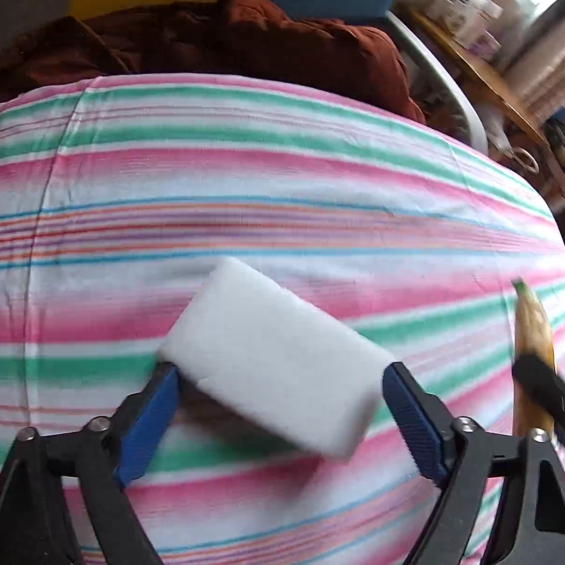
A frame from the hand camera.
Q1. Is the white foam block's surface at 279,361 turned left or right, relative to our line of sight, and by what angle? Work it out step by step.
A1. Normal (right, down, forward): x=0.18, y=-0.30, z=-0.94
Result: 10° right.

